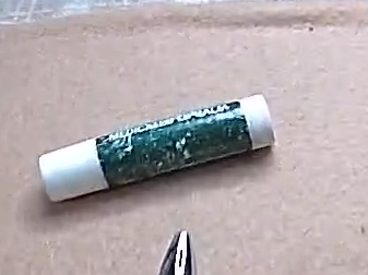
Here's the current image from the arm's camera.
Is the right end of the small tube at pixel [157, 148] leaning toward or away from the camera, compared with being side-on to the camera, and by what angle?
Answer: 4° toward
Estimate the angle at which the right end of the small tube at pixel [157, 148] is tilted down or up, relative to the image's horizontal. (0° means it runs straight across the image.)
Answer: 16° up
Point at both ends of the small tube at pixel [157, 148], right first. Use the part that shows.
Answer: [271, 118] and [43, 182]
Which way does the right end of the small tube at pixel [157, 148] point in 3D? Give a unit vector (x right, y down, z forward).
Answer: [0.96, -0.27, -0.02]
